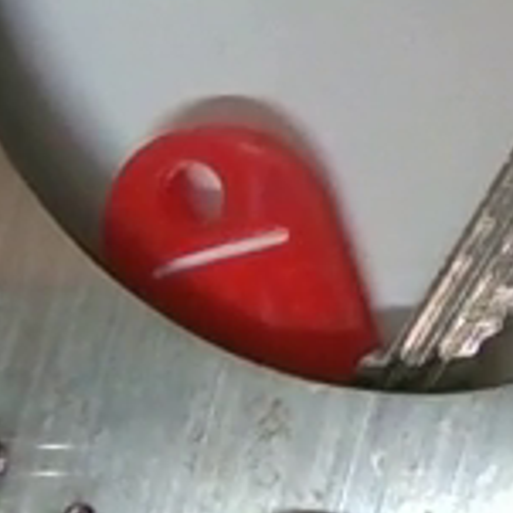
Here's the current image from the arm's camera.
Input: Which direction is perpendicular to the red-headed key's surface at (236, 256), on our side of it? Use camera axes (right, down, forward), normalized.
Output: x=-0.53, y=0.21, z=-0.82
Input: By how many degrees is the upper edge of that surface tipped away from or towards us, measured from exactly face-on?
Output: 14 deg towards.
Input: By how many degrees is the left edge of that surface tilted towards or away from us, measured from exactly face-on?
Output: 34 deg away.
